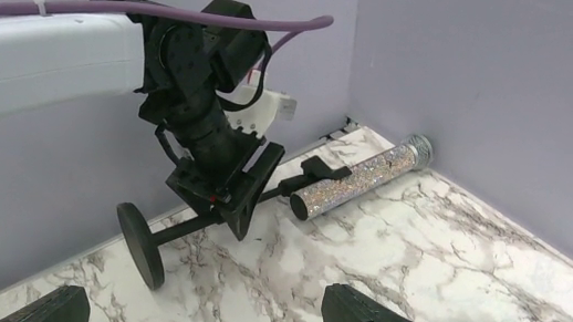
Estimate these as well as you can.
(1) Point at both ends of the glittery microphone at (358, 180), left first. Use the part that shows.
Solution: (293, 211) and (431, 146)
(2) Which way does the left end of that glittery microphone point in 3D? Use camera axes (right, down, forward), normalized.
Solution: x=-0.79, y=0.33, z=-0.51
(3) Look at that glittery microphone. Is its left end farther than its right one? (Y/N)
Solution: N
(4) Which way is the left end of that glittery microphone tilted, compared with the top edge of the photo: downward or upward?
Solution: down
